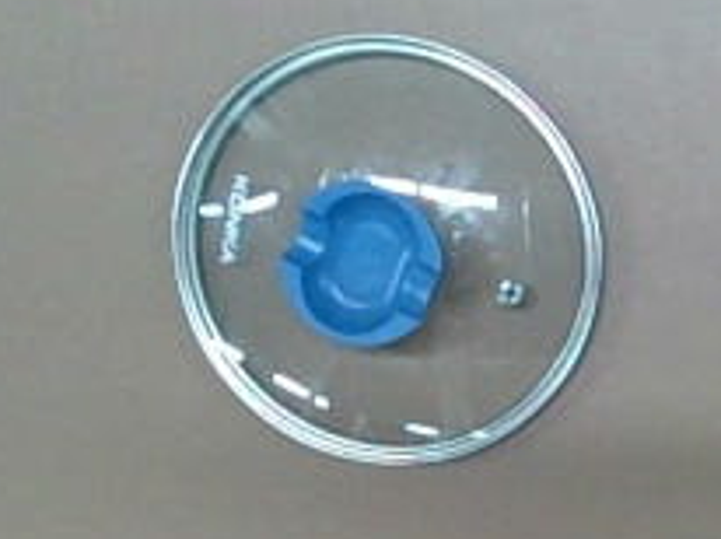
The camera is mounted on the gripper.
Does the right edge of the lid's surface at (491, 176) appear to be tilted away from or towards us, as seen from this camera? towards
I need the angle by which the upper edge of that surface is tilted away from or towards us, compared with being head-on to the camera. towards by 2°
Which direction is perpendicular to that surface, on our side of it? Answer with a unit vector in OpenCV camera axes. [-0.26, 0.10, -0.96]
